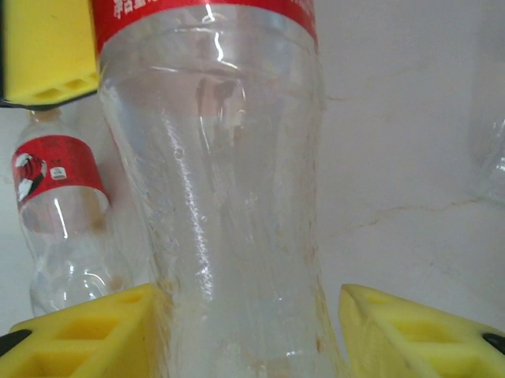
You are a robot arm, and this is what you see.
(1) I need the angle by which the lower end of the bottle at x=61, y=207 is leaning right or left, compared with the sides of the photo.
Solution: 12 degrees right
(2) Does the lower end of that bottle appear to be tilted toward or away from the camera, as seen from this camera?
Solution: toward
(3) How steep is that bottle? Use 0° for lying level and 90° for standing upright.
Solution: 6 degrees
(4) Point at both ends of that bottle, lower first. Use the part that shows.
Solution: x=81, y=302 and x=41, y=110
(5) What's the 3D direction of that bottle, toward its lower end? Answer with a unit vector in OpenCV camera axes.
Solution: x=0.40, y=0.85, z=-0.35
